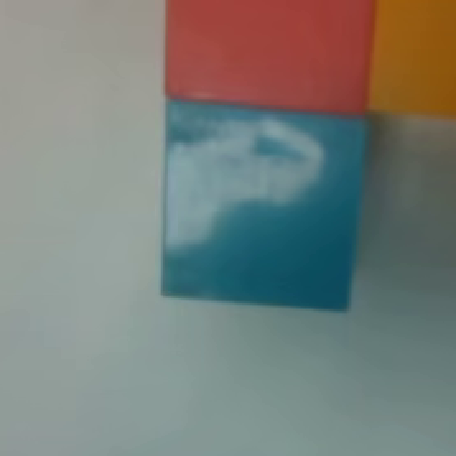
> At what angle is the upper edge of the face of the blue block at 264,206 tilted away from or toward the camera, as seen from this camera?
8 deg toward the camera
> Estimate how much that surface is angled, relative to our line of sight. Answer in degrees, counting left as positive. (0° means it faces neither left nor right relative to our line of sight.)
4
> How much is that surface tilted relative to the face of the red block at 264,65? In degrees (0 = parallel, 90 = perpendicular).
4 deg
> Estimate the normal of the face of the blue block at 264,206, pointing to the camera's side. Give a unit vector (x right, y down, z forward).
[-0.11, 0.15, -0.98]
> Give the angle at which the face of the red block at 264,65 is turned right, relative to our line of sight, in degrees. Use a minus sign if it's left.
-2
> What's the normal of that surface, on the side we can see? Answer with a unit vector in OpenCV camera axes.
[-0.07, 0.10, -0.99]
